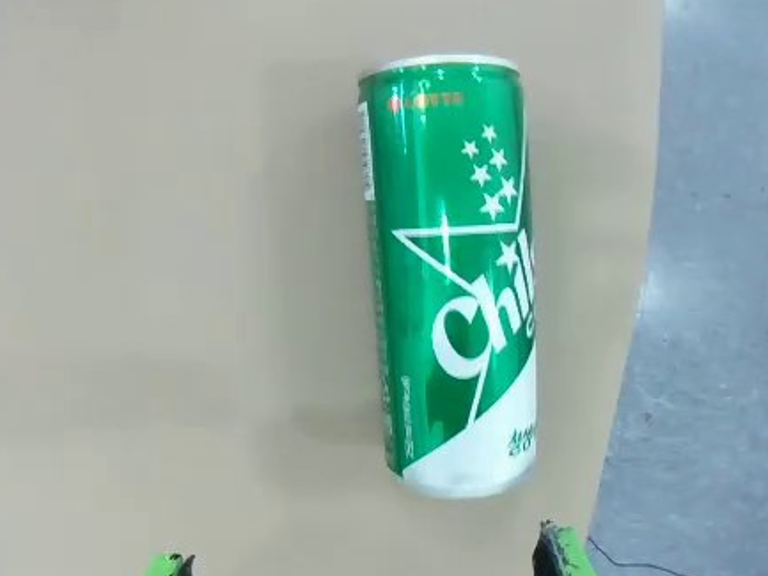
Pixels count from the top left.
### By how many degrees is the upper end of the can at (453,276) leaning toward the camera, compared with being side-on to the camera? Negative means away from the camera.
6

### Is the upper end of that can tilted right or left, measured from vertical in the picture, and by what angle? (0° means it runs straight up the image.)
left by 4 degrees

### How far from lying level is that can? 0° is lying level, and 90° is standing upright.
2 degrees

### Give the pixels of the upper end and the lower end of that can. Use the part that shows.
(433,55) and (466,497)

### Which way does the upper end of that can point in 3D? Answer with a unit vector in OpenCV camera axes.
(-0.09, -0.99, -0.11)

